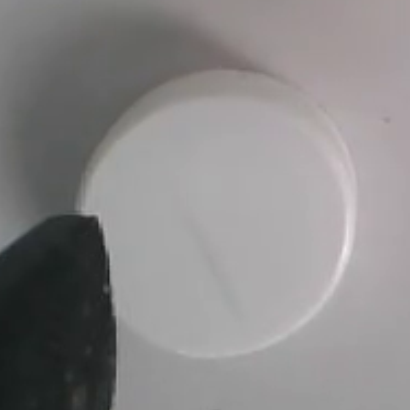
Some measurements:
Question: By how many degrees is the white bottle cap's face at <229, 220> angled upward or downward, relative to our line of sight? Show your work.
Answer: Normal (right, down, forward): x=-0.09, y=0.24, z=-0.97
Result: Downward by 15 deg.

